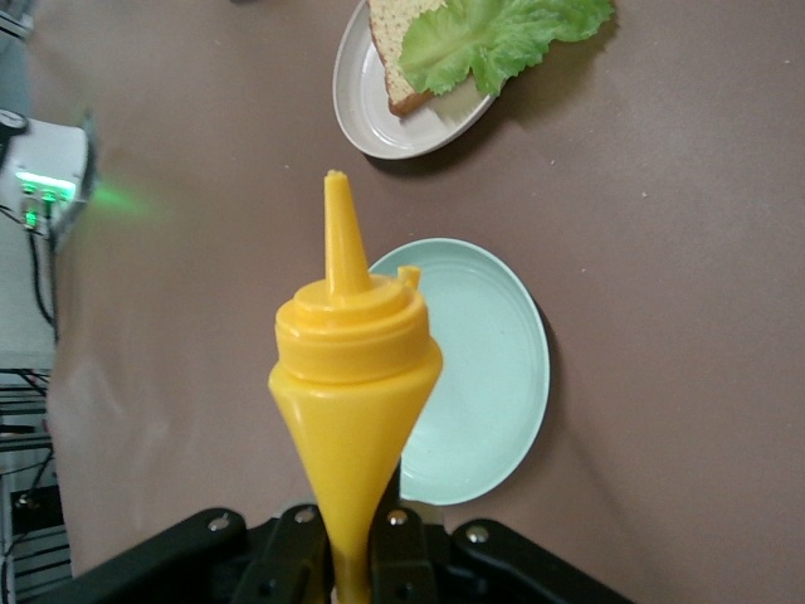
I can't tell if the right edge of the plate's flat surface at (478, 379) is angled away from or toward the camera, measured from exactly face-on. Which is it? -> Toward
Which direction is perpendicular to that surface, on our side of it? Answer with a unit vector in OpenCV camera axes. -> (-0.62, -0.15, -0.77)
